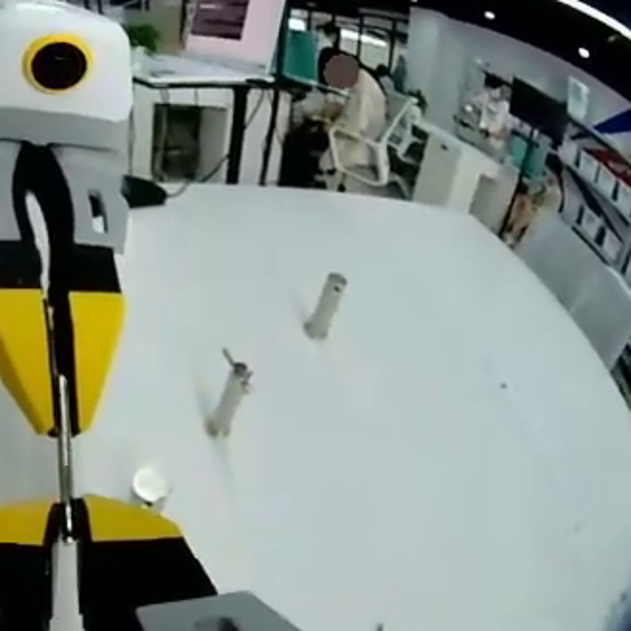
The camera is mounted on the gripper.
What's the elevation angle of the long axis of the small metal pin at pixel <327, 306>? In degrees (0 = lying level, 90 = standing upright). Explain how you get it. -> Ends: lower <313, 338>; upper <340, 274>
Axis, upper to lower (right, down, forward): x=-0.35, y=0.77, z=0.54
Up: x=0.35, y=-0.77, z=-0.54
Result: 90 degrees
